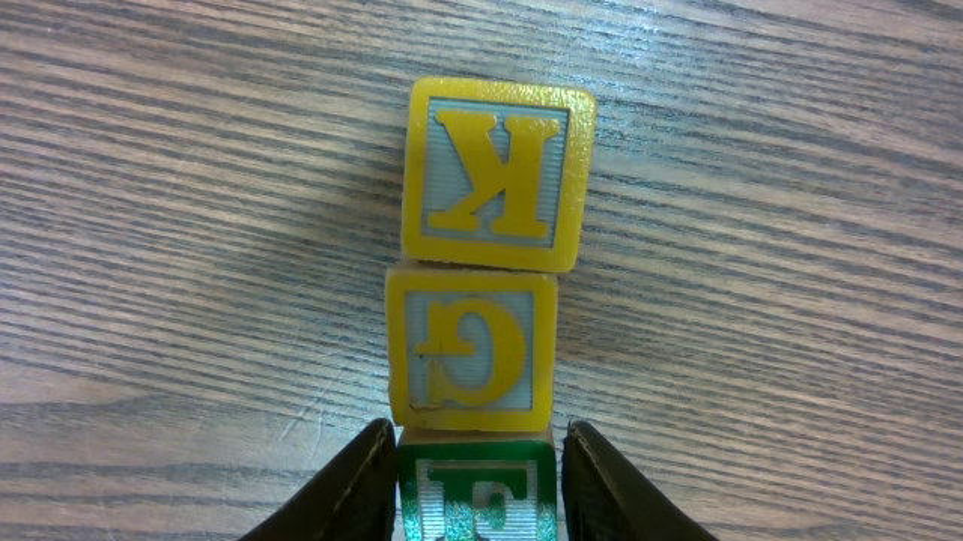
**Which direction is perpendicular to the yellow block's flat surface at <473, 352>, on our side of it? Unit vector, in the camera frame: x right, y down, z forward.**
x=-0.06, y=0.18, z=-0.98

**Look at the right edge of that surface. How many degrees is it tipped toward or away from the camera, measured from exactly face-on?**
Toward by 5°

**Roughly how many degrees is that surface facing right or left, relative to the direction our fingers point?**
Left by 4°

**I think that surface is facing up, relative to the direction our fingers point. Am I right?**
Yes

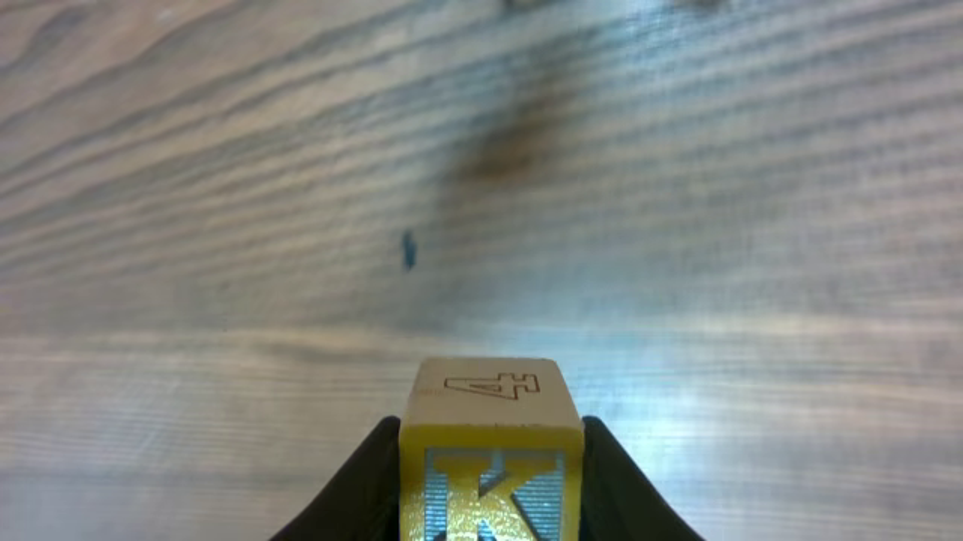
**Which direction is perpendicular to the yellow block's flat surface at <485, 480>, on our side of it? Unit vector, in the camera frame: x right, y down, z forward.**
x=0.02, y=0.07, z=-1.00

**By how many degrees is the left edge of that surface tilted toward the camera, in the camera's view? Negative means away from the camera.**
2

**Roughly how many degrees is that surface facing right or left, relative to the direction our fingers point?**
Right by 1°

